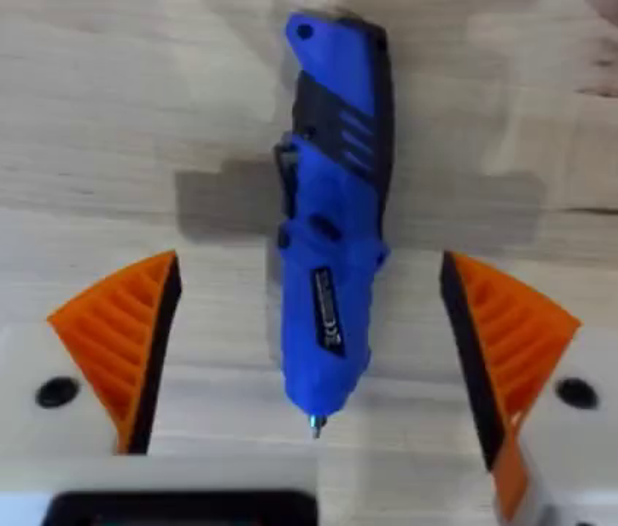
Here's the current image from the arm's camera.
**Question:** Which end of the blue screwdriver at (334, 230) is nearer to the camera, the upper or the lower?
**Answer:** Upper

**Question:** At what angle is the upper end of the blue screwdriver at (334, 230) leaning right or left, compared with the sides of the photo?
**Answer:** Right by 5°

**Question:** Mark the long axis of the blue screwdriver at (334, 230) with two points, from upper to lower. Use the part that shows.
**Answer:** (354, 15) and (315, 437)

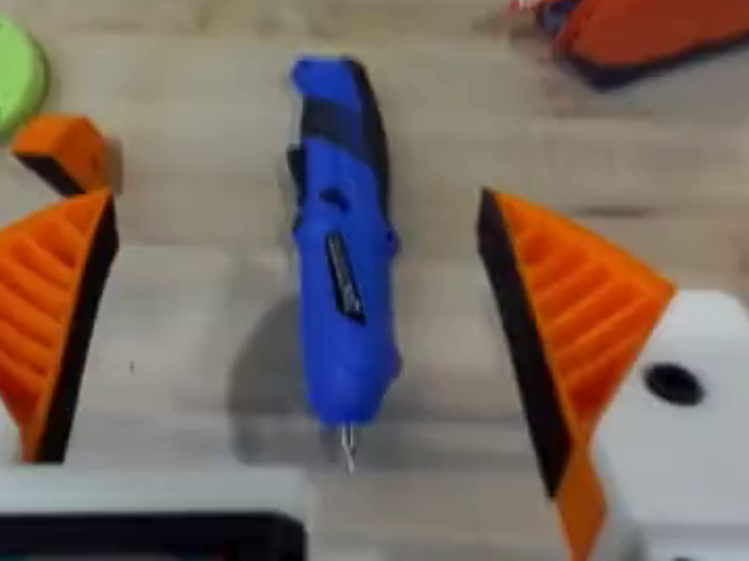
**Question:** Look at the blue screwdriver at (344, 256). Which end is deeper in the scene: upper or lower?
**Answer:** Upper

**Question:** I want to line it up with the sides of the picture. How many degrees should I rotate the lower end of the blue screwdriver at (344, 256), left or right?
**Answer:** Turn it left by 1°

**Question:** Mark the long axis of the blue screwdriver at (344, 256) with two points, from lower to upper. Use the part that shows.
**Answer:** (348, 470) and (340, 55)

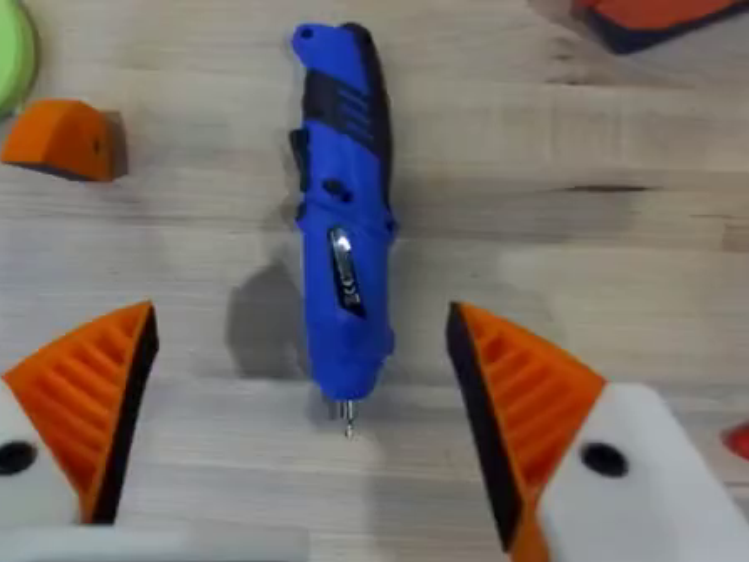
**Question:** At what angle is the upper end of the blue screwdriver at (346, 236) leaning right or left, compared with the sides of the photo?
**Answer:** 0°

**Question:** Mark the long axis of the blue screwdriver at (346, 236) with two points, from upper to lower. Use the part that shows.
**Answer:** (344, 22) and (348, 437)

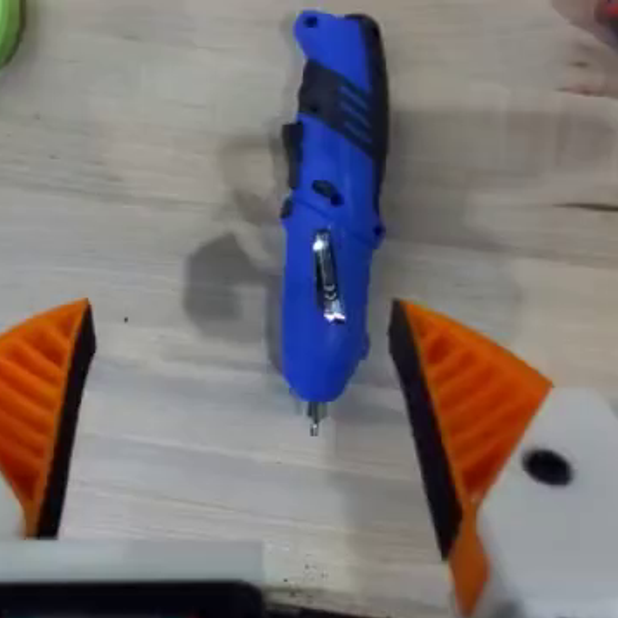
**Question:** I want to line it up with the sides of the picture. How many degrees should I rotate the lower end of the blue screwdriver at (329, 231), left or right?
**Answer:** Turn it right by 4°

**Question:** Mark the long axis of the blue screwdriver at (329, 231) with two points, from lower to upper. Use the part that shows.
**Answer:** (313, 435) and (346, 12)

